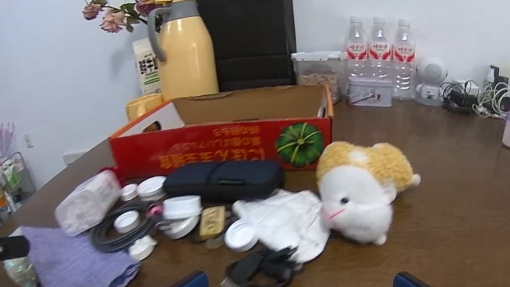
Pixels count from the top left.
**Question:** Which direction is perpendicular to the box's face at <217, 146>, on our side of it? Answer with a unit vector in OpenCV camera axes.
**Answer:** x=-0.18, y=0.42, z=-0.89

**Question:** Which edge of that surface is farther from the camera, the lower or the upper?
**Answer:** the lower edge

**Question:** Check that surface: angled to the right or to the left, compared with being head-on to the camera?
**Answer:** left

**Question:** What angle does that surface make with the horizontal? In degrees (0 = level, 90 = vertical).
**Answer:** 87 deg

